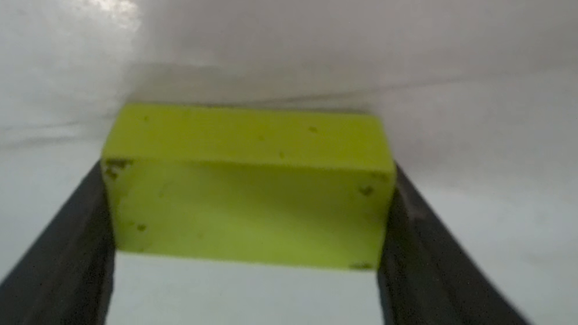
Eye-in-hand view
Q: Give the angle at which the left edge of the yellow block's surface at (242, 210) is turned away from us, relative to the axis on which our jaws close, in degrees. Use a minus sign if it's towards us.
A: 4
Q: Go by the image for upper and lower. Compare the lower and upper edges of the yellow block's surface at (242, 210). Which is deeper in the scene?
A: the lower edge
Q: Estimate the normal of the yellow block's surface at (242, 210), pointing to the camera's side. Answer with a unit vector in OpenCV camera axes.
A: (0.03, 0.71, -0.70)
